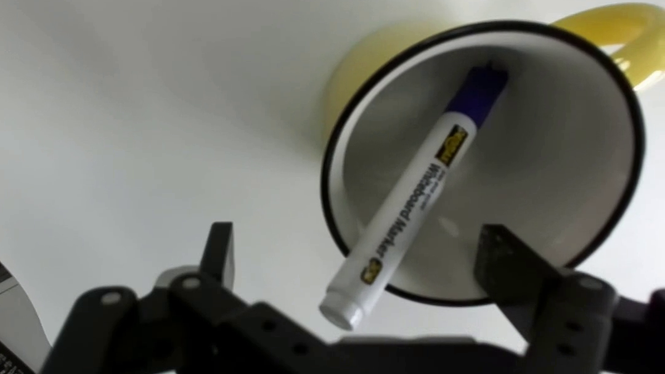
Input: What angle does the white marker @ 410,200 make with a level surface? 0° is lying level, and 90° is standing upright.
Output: 45°.
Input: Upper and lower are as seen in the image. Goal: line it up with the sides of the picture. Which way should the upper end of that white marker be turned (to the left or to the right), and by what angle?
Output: Turn it to the left by 31°.
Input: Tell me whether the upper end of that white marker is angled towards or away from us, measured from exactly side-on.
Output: Away from us.
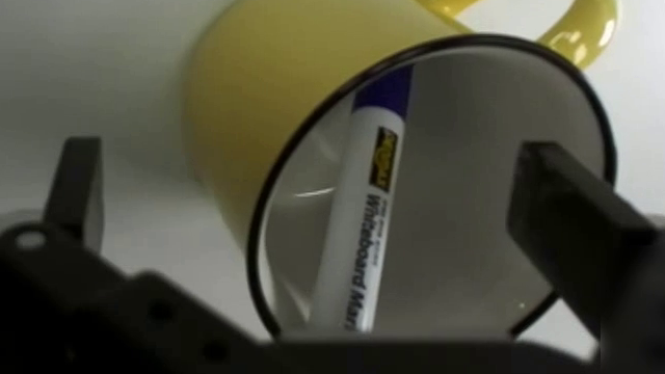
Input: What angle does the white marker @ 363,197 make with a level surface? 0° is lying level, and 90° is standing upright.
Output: 45°.
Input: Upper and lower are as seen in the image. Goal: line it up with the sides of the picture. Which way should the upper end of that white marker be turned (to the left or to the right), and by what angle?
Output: Turn it to the left by 10°.
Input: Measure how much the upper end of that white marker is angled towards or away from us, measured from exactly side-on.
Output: Away from us by 29°.
